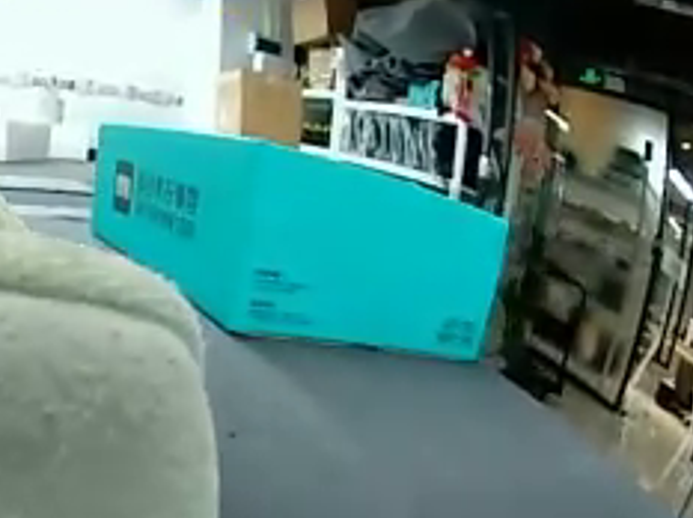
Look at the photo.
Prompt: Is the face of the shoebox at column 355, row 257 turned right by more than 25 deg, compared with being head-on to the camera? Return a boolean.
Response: True

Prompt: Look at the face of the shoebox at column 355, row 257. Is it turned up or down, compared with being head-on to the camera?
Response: Down

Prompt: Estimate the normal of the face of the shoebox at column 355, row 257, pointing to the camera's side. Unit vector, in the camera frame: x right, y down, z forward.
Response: (0.60, 0.26, -0.76)

